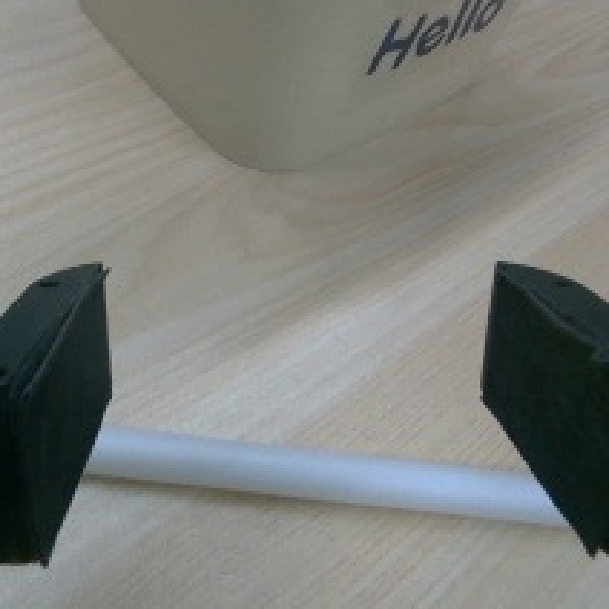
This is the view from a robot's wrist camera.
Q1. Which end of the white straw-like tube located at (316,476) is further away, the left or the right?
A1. right

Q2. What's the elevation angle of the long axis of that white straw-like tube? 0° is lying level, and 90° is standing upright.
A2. 2 degrees

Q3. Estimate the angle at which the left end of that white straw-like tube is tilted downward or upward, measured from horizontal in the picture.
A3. up by 7 degrees

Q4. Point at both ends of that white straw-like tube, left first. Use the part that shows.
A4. (91,448) and (563,505)

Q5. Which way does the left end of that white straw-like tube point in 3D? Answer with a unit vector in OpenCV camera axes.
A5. (-0.98, -0.14, -0.15)

